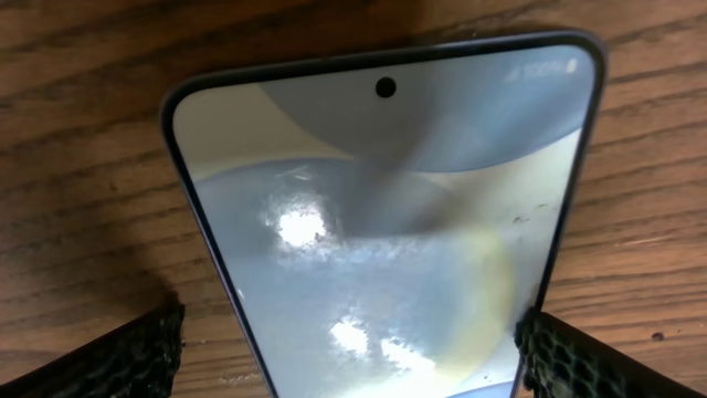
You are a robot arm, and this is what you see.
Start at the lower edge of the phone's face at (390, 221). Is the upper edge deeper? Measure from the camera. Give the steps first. Normal (right, down, forward): [0.02, 0.49, -0.87]
Result: no
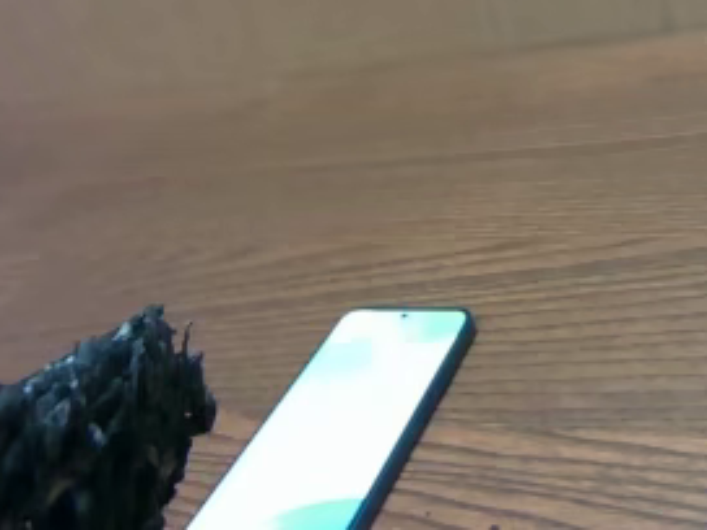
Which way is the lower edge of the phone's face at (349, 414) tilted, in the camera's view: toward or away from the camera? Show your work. Normal (right, down, forward): [-0.39, -0.77, -0.51]
Result: toward the camera
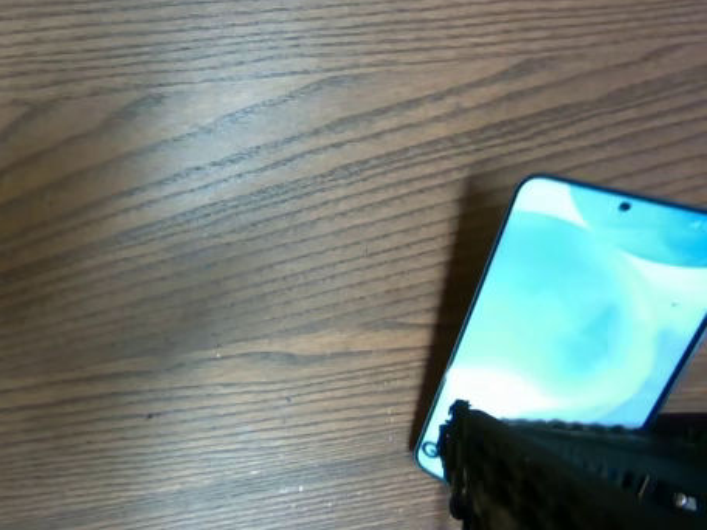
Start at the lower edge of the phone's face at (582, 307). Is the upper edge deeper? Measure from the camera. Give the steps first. Normal (right, down, forward): [0.07, 0.35, -0.93]
Result: no
